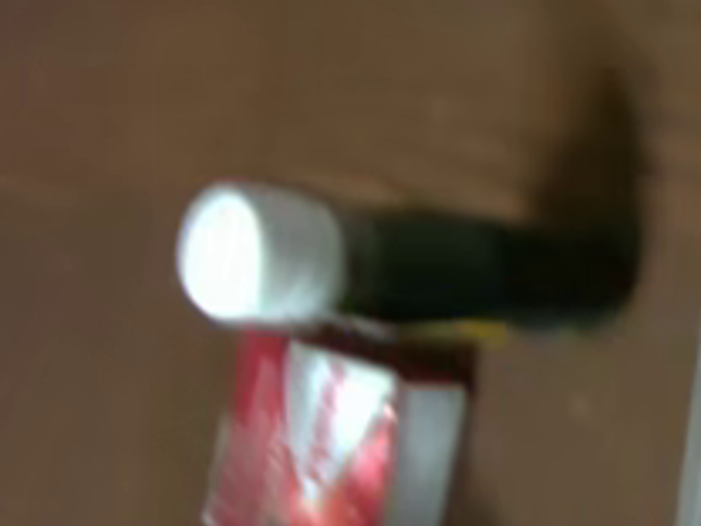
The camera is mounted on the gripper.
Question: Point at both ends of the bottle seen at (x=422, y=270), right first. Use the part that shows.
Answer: (x=634, y=290) and (x=177, y=248)

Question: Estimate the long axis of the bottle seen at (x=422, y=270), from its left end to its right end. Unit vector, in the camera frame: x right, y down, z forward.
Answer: (0.88, 0.10, 0.47)

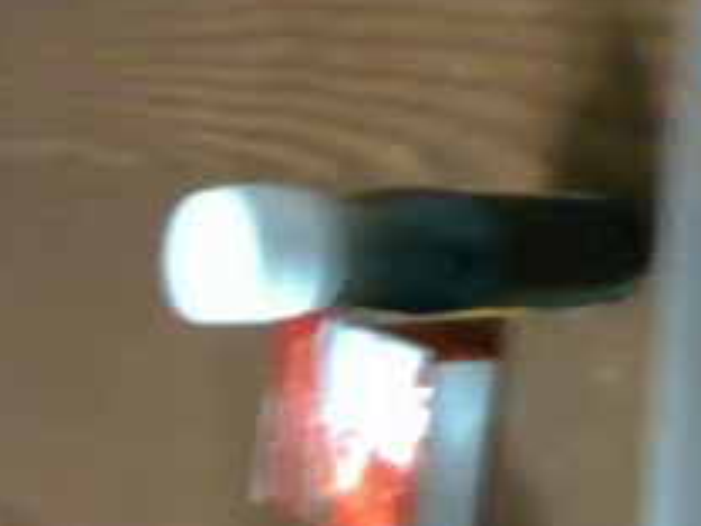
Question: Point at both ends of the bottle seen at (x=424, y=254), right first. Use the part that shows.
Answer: (x=648, y=252) and (x=163, y=256)

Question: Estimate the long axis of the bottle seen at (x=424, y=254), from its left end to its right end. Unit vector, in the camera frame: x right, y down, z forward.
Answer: (0.92, -0.01, 0.40)

